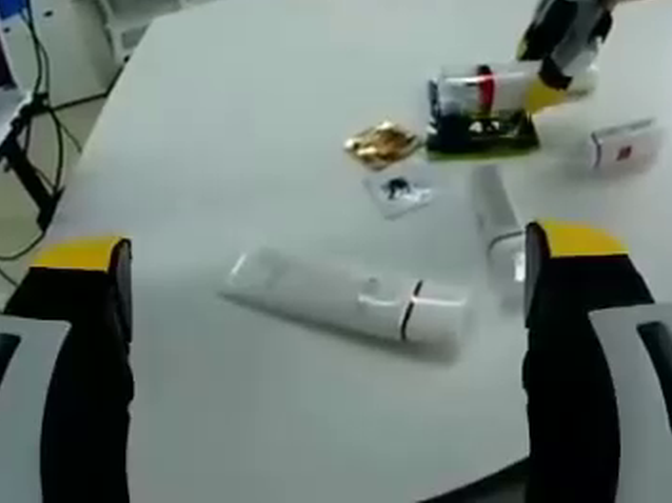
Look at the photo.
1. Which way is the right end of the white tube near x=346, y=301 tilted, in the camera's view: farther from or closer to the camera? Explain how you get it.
Ends: right x=465, y=321; left x=230, y=267
Axis, left to right (right, down, forward): [0.82, 0.15, -0.55]
Result: closer to the camera
